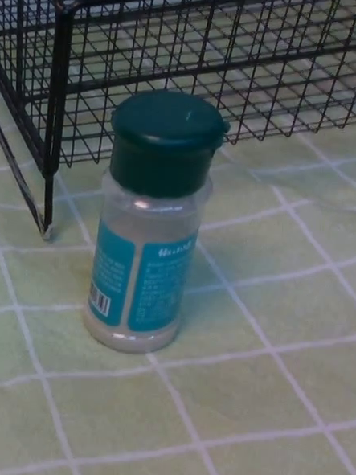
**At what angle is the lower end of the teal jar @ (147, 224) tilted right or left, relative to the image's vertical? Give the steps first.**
Ends: lower (125, 352); upper (170, 91)
Result: 10° left

